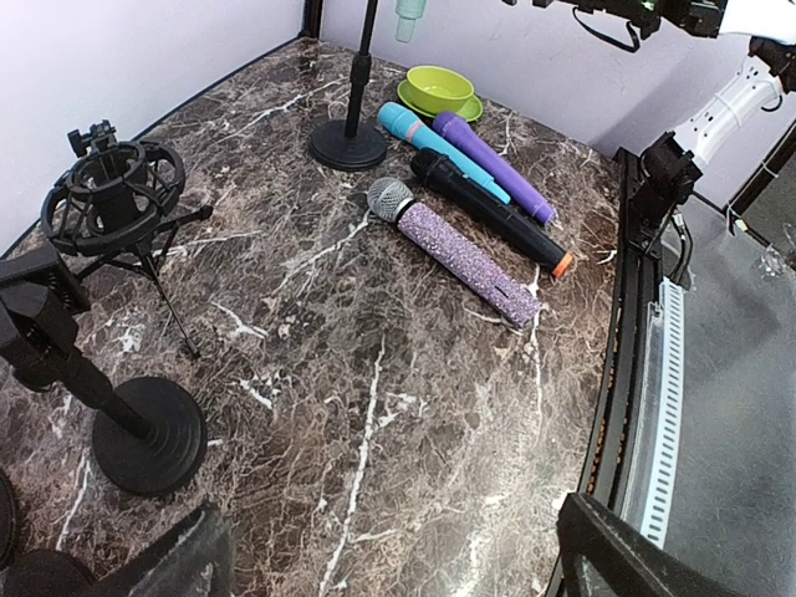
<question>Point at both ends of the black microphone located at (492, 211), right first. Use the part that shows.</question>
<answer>(566, 270) and (415, 156)</answer>
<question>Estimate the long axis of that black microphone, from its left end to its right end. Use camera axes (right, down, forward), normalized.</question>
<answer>[0.76, 0.63, -0.18]</answer>
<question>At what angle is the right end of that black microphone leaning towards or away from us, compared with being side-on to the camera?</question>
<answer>towards by 8°</answer>
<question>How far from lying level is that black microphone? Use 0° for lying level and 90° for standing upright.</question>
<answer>4°</answer>
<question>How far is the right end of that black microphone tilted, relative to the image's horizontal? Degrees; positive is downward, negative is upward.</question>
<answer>37</answer>
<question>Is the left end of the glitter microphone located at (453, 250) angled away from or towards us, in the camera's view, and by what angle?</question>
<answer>away by 12°</answer>
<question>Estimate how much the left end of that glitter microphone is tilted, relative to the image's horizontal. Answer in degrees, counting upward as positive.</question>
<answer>39</answer>
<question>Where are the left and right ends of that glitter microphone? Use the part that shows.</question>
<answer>(371, 187) and (533, 317)</answer>
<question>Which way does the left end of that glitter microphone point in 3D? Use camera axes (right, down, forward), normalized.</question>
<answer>[-0.74, -0.64, 0.22]</answer>
